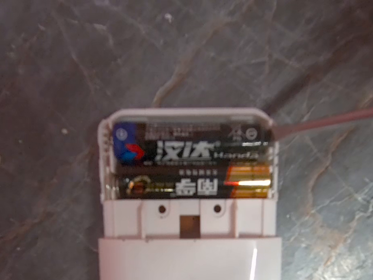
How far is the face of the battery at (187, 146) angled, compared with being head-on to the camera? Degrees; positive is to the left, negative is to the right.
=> -1
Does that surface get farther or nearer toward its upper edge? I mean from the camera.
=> Farther
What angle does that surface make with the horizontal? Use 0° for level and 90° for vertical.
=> 11 deg
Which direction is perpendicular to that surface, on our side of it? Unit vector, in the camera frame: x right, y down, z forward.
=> [0.01, -0.40, -0.91]
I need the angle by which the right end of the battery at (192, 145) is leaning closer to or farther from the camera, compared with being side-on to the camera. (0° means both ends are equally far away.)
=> 2 deg farther
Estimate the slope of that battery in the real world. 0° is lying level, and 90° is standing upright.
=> 2 deg
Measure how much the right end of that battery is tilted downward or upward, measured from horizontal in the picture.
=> 0 deg
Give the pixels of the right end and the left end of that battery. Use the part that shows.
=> (272, 146) and (112, 145)
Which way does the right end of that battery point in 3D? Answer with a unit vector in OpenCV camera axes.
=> [1.00, 0.00, 0.01]
